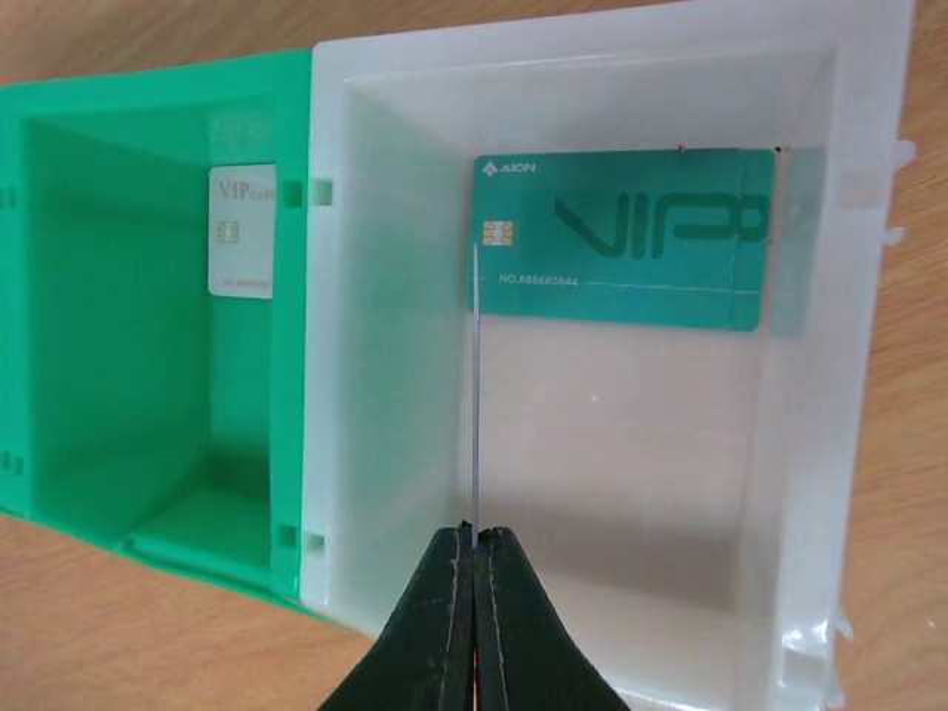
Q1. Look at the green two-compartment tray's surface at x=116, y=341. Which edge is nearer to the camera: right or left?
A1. The left edge.

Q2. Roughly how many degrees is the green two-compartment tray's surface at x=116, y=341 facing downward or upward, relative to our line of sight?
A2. Downward by 7 degrees.

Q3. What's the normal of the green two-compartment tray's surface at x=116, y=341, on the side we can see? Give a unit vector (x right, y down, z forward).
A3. x=0.91, y=0.11, z=-0.39

